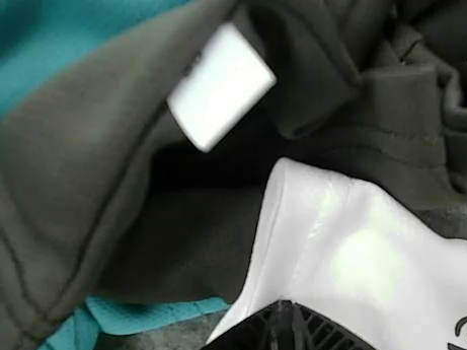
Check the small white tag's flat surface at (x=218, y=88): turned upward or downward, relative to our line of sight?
Up.
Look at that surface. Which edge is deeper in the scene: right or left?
Left.
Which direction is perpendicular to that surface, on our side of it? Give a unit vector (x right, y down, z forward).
[-0.38, -0.26, -0.89]
